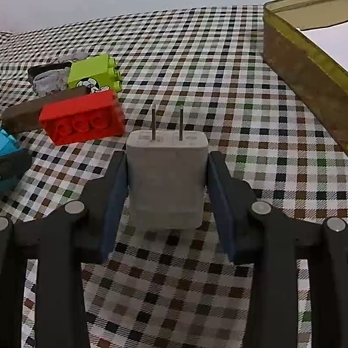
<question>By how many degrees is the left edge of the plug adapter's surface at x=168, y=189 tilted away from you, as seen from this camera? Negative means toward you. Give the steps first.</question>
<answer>Normal (right, down, forward): (-0.01, 0.44, -0.90)
Result: 2</answer>
